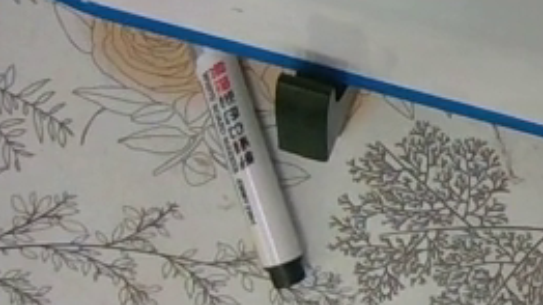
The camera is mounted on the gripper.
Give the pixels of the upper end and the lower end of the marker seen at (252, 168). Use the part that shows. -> (211, 48) and (292, 285)
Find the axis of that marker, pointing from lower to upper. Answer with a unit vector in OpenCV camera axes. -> x=-0.29, y=-0.95, z=-0.12
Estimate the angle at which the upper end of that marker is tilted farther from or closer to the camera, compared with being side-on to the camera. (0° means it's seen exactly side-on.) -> 8 degrees closer to the camera.
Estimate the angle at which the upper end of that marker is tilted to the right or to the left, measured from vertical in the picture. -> 19 degrees to the left.
